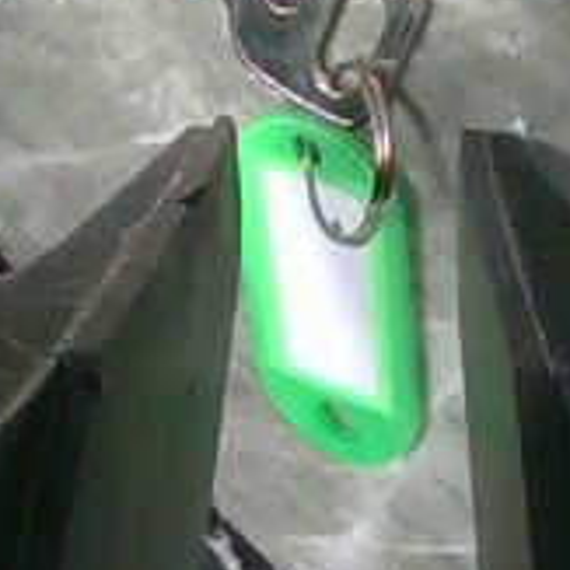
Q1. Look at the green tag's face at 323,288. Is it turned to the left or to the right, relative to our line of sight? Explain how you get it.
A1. Normal (right, down, forward): x=-0.57, y=0.55, z=-0.61
Result: To the left

